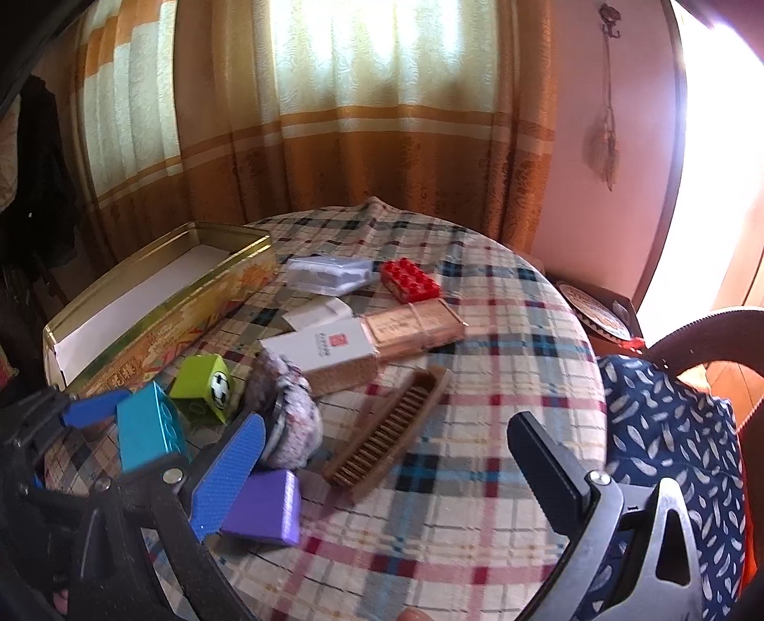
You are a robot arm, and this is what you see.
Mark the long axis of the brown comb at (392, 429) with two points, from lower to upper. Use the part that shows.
(339, 491) and (441, 364)

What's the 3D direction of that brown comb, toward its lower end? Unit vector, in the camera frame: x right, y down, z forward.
(-0.58, 0.52, -0.63)

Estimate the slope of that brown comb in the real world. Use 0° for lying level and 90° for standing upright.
0°

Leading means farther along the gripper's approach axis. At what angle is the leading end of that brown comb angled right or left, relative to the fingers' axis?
39° right

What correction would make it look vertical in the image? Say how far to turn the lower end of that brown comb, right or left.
Turn it 39° right

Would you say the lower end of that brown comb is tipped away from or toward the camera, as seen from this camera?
Toward the camera

